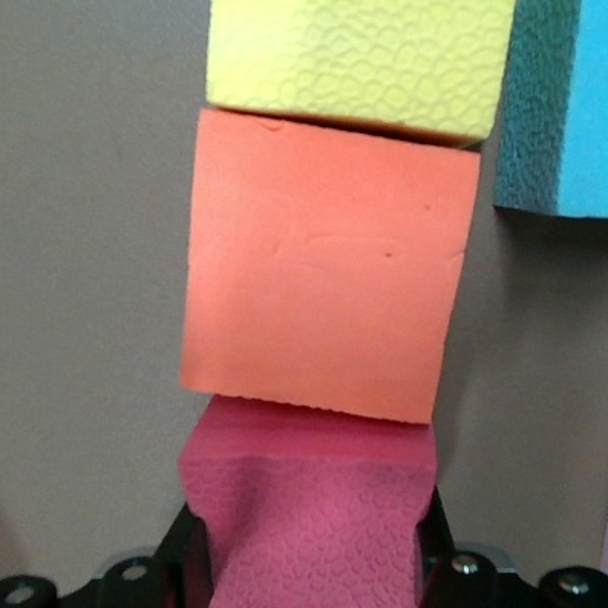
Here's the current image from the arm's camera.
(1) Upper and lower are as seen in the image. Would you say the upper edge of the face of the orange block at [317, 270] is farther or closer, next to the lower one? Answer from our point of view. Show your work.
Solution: Normal (right, down, forward): [-0.10, 0.24, -0.97]
Result: Closer.
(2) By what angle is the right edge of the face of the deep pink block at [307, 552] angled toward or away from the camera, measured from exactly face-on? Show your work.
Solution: Normal (right, down, forward): [-0.08, 0.23, -0.97]
Result: Toward by 5 deg.
